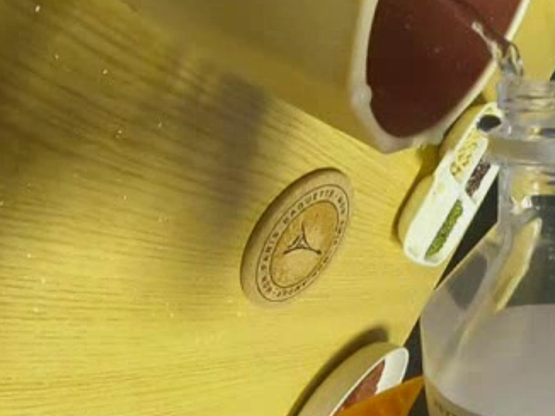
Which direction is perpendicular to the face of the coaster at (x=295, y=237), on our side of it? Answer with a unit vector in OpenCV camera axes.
x=0.75, y=0.34, z=-0.57
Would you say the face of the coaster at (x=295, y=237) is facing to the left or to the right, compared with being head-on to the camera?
right
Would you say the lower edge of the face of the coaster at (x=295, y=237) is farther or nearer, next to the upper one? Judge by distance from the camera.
farther
